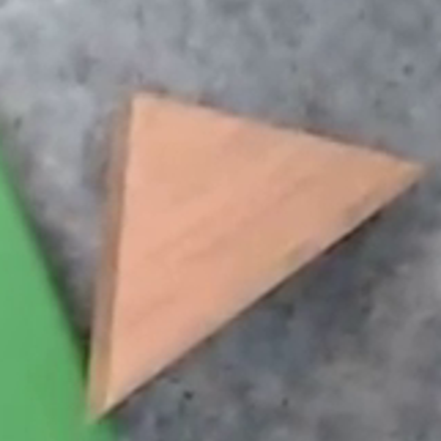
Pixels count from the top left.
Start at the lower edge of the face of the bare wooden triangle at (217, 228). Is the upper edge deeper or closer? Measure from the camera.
deeper
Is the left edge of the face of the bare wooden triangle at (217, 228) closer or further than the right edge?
closer
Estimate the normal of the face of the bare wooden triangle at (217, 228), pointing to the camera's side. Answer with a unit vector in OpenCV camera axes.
[0.36, -0.15, -0.92]
